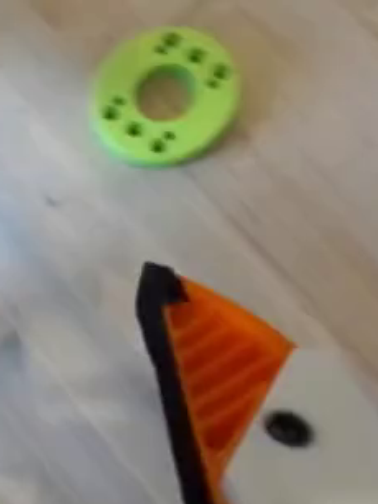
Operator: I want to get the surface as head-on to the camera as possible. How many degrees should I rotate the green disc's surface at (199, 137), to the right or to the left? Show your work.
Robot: Normal (right, down, forward): [0.11, -0.18, -0.98]
Result: Turn it to the left by 7 degrees
